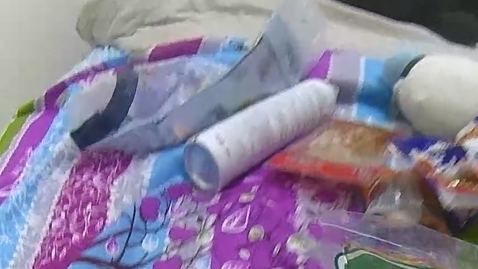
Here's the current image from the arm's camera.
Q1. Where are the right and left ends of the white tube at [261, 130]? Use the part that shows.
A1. [336, 89] and [189, 176]

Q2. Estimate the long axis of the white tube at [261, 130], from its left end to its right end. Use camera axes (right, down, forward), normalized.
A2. [0.69, -0.38, 0.62]

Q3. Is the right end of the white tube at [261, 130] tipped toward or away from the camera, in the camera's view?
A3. away from the camera

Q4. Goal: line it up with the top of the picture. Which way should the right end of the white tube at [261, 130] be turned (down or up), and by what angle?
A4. turn it 31° down

